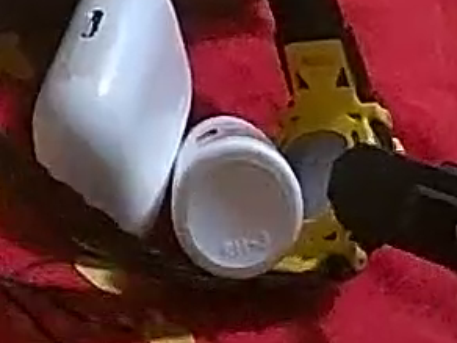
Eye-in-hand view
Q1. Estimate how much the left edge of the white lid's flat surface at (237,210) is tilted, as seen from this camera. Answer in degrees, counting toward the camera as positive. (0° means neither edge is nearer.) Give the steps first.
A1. Normal (right, down, forward): x=0.10, y=0.36, z=-0.93
Result: 6

